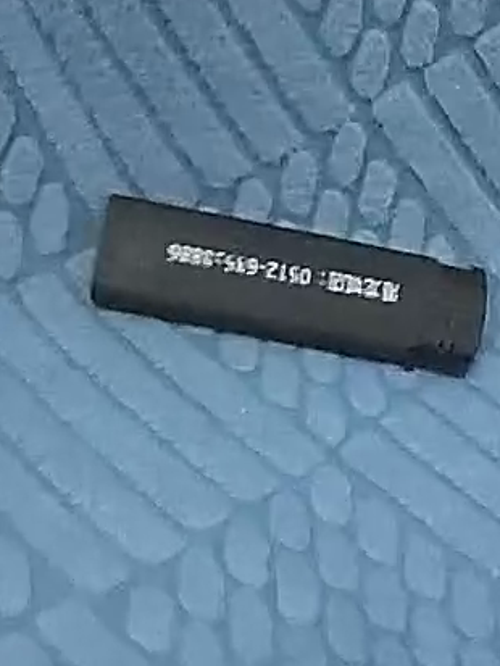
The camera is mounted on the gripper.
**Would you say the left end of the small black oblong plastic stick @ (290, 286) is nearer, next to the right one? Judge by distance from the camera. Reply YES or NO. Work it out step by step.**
Ends: left (95, 248); right (484, 326)
Axis, right to left (right, down, forward): [-0.97, -0.19, -0.14]
Result: YES

